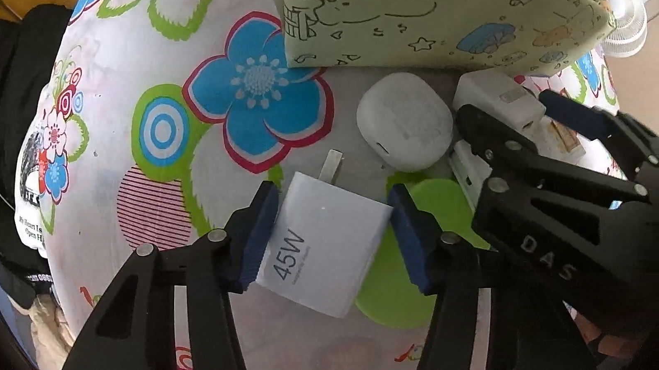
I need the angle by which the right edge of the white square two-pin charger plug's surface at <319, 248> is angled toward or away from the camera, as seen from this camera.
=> 4° toward
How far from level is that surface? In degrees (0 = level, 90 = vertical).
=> 9°
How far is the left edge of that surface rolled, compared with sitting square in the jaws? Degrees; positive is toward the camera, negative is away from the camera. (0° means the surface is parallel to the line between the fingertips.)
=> -2
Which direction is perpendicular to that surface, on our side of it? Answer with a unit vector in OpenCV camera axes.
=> [-0.03, -0.06, -1.00]
